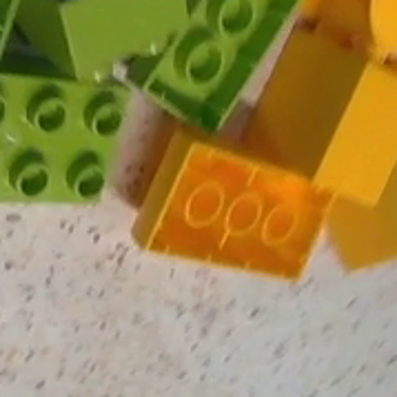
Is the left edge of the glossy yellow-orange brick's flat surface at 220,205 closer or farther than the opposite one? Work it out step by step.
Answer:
Normal (right, down, forward): (0.60, 0.44, -0.67)
Result: Closer.
